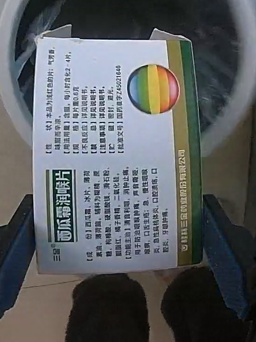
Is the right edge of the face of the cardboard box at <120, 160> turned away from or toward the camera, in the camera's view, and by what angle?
away from the camera by 5 degrees
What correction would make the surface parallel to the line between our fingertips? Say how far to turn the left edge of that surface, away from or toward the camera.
turn it away from the camera by 4 degrees
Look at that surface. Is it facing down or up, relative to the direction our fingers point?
up
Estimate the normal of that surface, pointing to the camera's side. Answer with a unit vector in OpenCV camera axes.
x=0.12, y=0.02, z=-0.99
